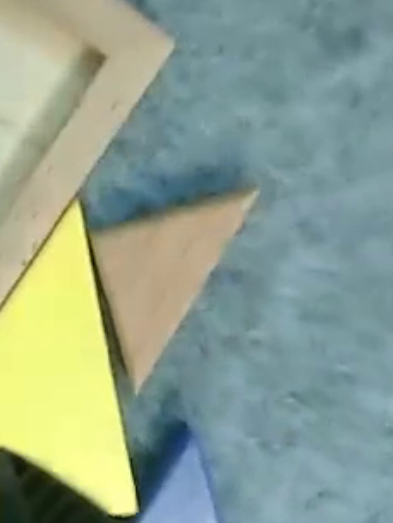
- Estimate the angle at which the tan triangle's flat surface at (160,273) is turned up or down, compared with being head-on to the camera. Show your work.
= Normal (right, down, forward): x=0.22, y=0.12, z=-0.97
Result: 8 degrees down.
